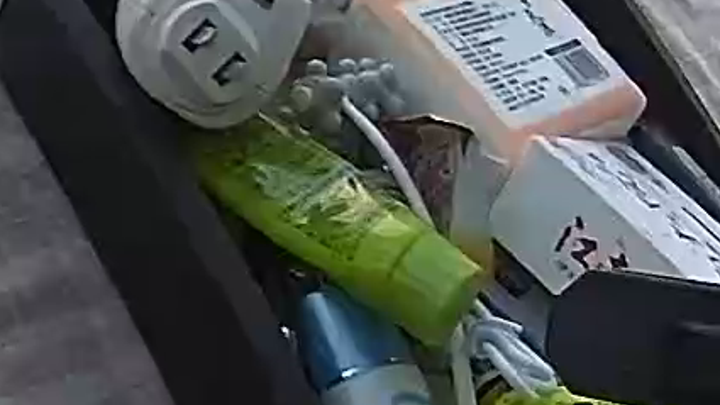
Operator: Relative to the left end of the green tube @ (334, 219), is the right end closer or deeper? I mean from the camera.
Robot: closer
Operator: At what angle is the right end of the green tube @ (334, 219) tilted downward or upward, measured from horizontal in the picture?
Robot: 35° downward
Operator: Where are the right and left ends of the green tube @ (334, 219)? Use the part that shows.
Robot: (465, 314) and (198, 128)
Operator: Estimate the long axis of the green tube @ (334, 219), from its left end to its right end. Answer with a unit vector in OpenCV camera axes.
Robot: [0.76, 0.48, -0.43]
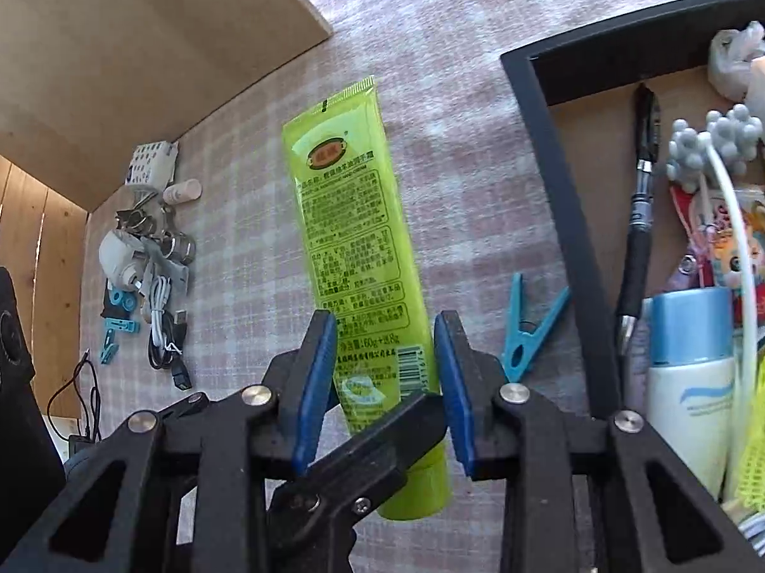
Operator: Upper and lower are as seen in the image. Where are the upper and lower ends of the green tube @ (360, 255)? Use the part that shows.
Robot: (325, 85) and (400, 423)
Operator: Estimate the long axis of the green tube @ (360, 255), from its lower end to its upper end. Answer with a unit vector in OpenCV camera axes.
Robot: [-0.22, -0.97, 0.01]
